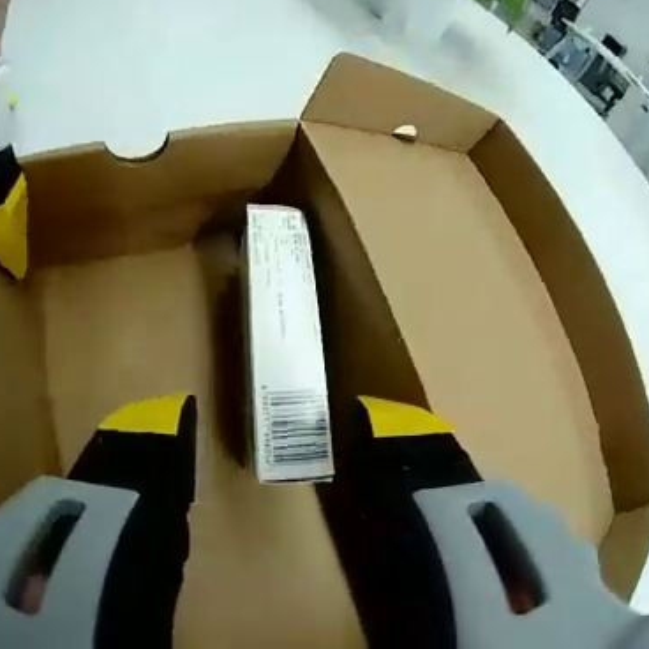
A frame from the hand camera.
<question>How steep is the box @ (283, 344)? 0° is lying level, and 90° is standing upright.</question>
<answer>0°</answer>
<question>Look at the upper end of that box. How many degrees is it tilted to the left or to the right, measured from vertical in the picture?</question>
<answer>to the left by 5°</answer>
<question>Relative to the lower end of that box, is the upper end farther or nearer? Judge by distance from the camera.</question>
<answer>farther</answer>
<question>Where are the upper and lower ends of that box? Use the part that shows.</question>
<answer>(271, 203) and (294, 483)</answer>
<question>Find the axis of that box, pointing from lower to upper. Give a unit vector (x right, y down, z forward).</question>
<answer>x=-0.13, y=-0.94, z=0.31</answer>
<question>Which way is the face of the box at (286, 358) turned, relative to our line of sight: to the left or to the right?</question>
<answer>to the right</answer>
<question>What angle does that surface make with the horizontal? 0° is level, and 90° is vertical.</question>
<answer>1°</answer>
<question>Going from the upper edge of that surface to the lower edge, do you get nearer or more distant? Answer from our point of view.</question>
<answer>nearer</answer>
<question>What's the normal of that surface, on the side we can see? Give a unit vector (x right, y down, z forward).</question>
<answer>x=0.31, y=-0.34, z=-0.89</answer>
